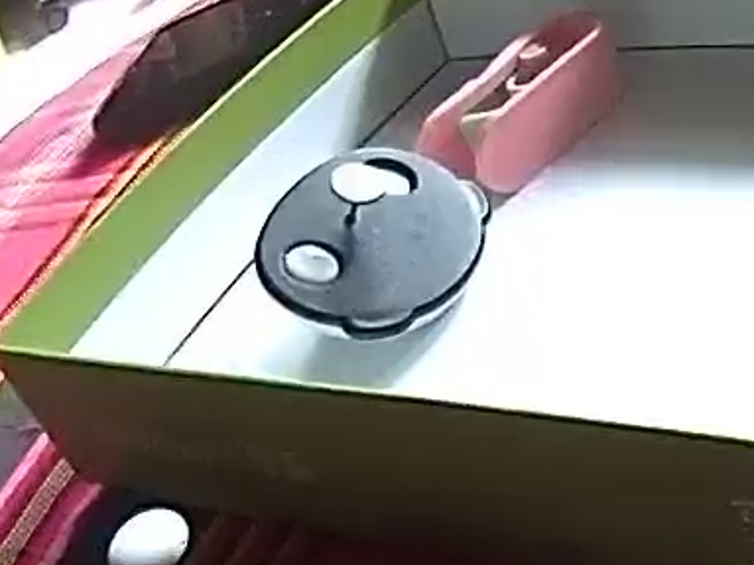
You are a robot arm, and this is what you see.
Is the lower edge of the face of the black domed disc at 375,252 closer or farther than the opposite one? closer
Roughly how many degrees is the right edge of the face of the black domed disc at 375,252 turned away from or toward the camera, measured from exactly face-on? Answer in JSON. {"direction": "away", "degrees": 1}
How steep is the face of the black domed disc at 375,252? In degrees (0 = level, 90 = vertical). 29 degrees
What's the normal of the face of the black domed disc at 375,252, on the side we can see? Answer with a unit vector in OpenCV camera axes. (0.01, -0.67, -0.75)
